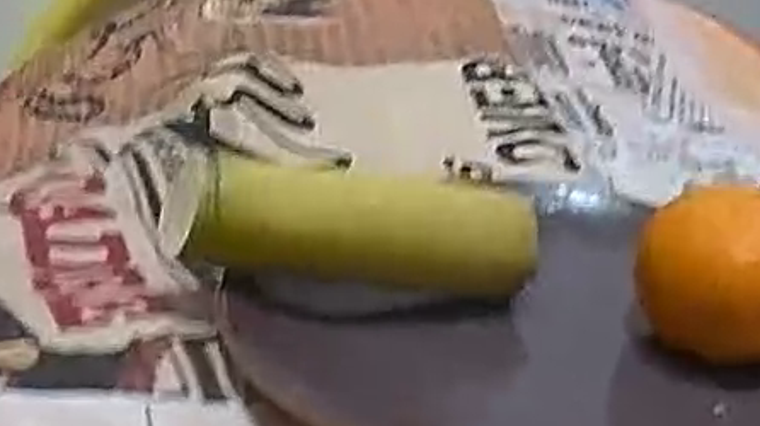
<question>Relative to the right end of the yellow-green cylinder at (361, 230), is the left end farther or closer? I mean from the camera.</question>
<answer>closer</answer>
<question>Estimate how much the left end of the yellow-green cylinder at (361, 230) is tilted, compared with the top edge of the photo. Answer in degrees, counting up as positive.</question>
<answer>8</answer>
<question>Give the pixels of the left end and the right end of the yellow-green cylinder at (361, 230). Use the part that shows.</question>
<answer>(184, 209) and (537, 260)</answer>
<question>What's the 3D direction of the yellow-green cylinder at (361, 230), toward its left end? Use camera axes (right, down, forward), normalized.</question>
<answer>(-0.97, -0.16, -0.18)</answer>
